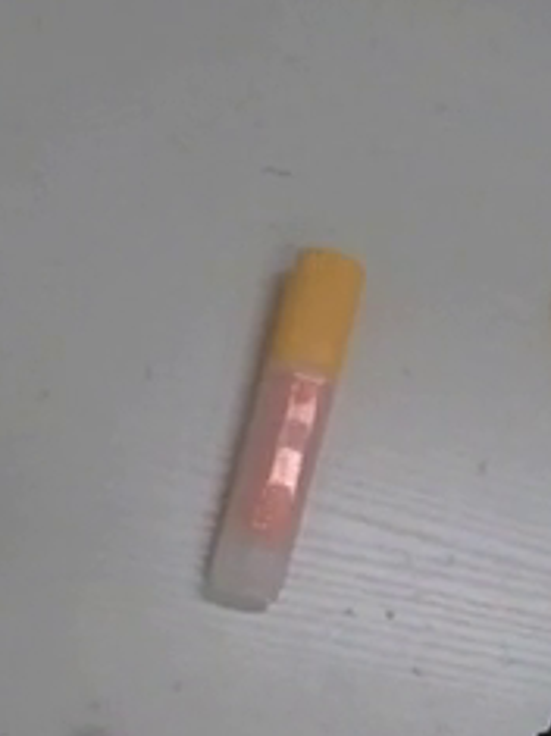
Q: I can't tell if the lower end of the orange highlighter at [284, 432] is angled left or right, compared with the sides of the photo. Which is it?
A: left
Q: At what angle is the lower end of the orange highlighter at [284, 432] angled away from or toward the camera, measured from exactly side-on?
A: toward the camera by 19 degrees
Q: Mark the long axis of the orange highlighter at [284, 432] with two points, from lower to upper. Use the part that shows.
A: [237, 607] and [333, 251]
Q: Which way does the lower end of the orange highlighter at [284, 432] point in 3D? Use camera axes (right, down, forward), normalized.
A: [-0.25, 0.90, -0.37]
